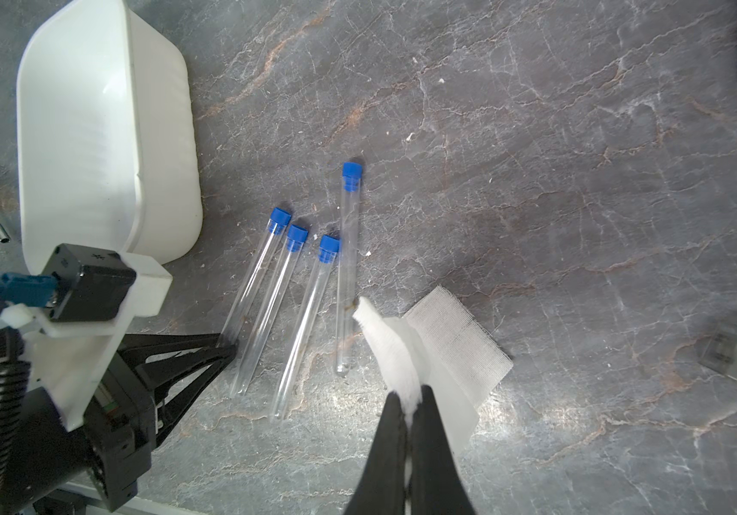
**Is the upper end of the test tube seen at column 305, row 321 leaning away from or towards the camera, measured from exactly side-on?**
towards

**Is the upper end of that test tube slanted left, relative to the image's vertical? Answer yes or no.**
no

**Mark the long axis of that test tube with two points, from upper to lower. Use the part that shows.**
column 331, row 236 and column 274, row 421

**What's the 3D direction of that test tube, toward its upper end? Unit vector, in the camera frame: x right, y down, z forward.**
x=0.32, y=-0.94, z=-0.12

